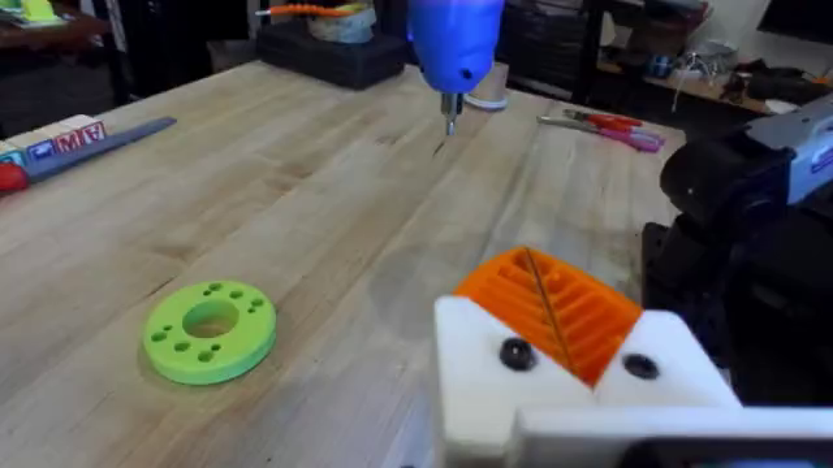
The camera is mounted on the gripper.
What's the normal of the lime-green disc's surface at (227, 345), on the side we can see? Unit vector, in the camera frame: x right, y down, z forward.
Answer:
x=0.13, y=-0.80, z=-0.59
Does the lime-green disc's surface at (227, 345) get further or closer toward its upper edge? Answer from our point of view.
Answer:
further
